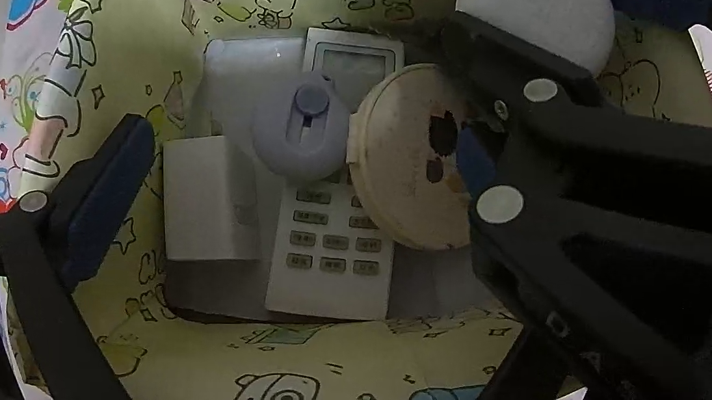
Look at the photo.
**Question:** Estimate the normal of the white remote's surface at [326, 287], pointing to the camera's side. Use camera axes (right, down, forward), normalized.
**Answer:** [0.14, -0.12, -0.98]

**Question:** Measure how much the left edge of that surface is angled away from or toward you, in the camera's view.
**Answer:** 4 degrees toward

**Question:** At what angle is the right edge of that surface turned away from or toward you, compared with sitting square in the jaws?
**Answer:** 0 degrees

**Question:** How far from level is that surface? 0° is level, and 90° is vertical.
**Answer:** 6 degrees

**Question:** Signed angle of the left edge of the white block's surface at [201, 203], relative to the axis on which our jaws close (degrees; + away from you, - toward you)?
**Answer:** 5

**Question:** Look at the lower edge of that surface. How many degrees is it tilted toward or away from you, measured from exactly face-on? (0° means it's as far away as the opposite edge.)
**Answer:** 8 degrees toward

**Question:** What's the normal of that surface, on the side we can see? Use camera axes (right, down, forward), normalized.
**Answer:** [0.05, -0.13, -0.99]

